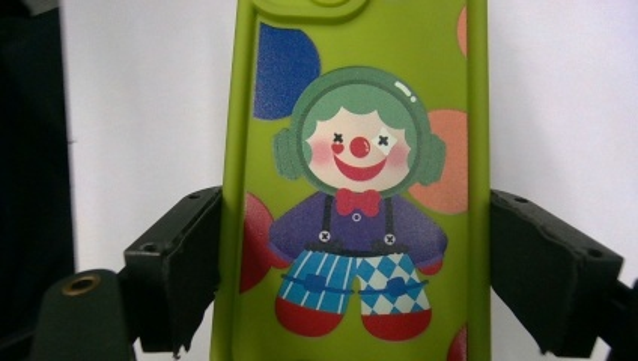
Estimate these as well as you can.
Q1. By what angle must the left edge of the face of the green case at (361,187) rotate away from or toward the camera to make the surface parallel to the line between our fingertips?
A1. turn it 1 degree toward the camera

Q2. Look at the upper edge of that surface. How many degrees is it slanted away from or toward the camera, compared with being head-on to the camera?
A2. 6 degrees away from the camera

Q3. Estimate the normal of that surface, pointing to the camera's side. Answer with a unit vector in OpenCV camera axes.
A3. x=-0.01, y=-0.12, z=-0.99

